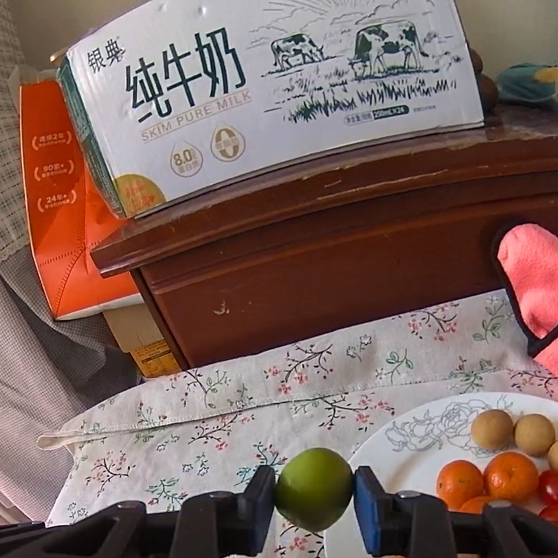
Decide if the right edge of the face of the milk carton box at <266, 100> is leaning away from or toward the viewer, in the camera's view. Toward
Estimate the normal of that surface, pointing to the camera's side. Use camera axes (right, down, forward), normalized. (-0.11, 0.37, -0.92)
